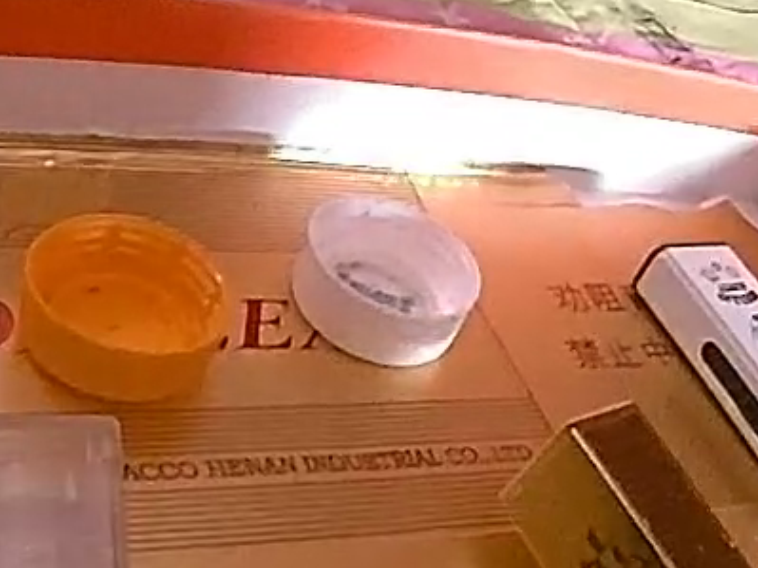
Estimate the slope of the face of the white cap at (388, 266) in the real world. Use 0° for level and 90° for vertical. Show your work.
Normal (right, down, forward): [0.38, -0.66, -0.64]
Up: [0.37, -0.70, -0.62]
Result: 2 degrees.
